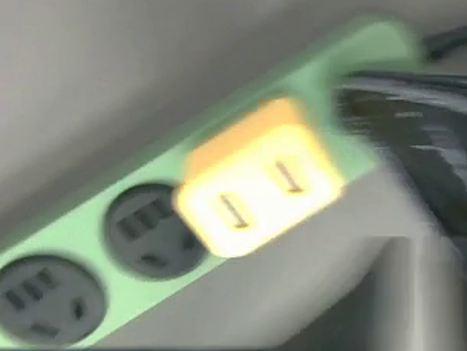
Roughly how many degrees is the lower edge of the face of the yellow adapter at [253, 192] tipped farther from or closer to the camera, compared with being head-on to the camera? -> farther by 21 deg
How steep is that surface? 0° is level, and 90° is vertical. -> 2 deg
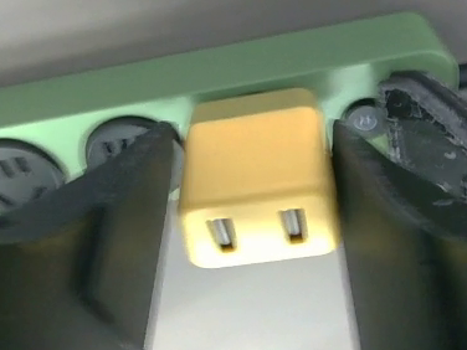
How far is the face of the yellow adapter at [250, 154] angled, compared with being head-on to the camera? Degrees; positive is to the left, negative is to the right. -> 11
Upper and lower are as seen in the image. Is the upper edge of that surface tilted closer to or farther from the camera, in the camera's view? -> farther
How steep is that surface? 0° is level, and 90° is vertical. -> 85 deg
